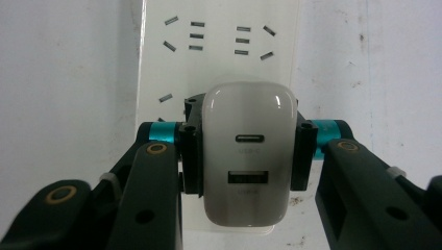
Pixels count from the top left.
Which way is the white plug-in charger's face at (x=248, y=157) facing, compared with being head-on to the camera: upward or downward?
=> Down
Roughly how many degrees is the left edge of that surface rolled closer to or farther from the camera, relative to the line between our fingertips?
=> 2° farther
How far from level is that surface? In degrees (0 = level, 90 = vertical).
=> 8°
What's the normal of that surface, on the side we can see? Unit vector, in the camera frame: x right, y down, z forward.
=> [-0.03, 0.22, -0.97]
